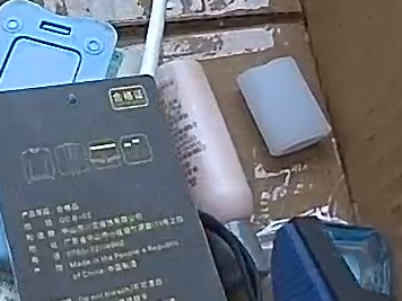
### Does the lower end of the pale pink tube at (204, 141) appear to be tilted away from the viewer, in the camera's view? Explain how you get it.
Ends: lower (234, 224); upper (173, 58)
Axis, upper to lower (right, down, forward): x=0.32, y=0.87, z=-0.38
Result: no

